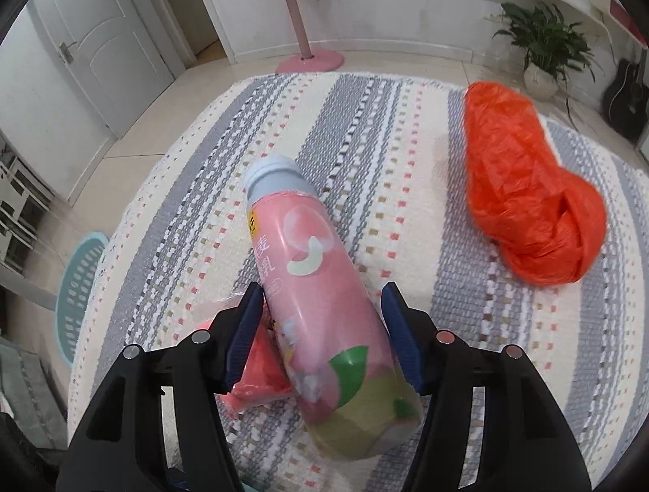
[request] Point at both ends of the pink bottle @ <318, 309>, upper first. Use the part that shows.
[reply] <271, 155> and <373, 456>
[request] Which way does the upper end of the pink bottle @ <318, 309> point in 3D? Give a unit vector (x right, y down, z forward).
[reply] (-0.31, -0.81, 0.50)
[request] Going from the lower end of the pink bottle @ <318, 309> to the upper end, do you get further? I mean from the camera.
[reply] yes
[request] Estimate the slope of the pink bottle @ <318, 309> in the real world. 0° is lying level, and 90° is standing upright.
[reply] 4°
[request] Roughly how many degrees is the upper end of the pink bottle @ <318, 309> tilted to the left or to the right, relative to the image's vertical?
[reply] 19° left
